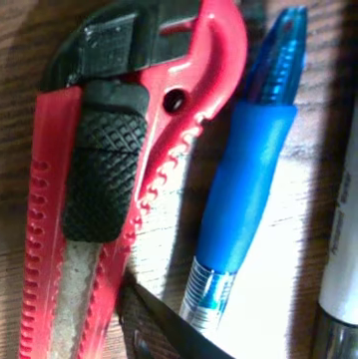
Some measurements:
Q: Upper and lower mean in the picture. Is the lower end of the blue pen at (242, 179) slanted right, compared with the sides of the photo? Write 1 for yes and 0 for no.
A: 0
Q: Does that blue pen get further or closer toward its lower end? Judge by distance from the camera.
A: further
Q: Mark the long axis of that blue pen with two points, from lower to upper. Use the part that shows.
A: (192, 327) and (301, 6)
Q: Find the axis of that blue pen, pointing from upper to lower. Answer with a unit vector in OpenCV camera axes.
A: x=-0.21, y=0.91, z=0.35
